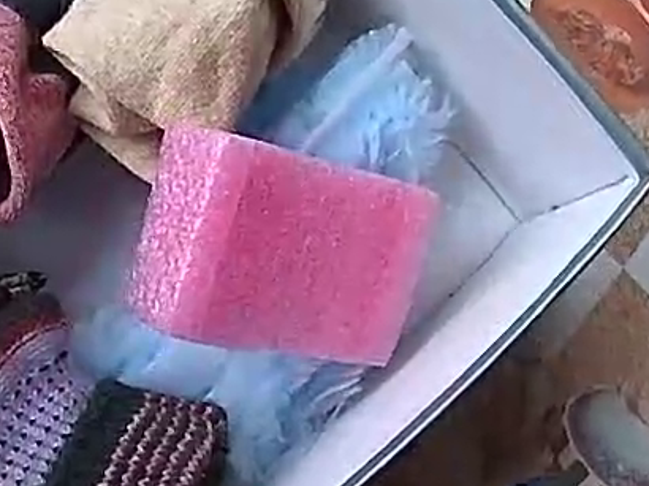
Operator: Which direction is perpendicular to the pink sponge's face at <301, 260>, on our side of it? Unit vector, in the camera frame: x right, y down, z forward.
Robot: x=0.58, y=0.30, z=-0.76
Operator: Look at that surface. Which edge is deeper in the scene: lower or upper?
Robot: lower
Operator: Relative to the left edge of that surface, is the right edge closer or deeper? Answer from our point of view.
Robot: deeper
